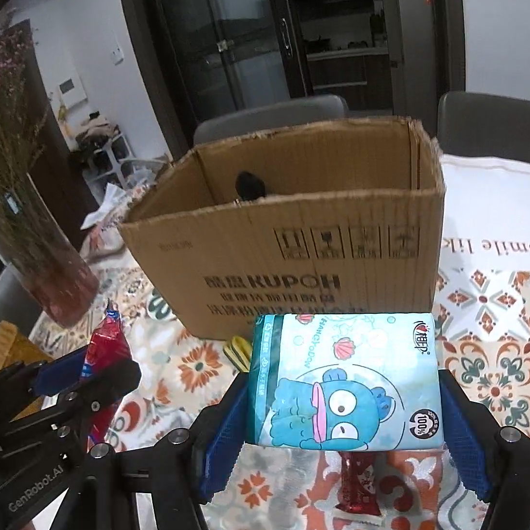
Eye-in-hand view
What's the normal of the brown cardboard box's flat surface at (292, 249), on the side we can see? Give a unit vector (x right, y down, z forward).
x=-0.28, y=0.70, z=-0.66

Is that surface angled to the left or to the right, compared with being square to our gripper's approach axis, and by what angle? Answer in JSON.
{"direction": "left", "degrees": 8}

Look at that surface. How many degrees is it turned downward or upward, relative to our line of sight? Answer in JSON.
{"direction": "down", "degrees": 43}

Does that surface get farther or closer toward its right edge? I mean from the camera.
closer

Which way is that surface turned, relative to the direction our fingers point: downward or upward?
down

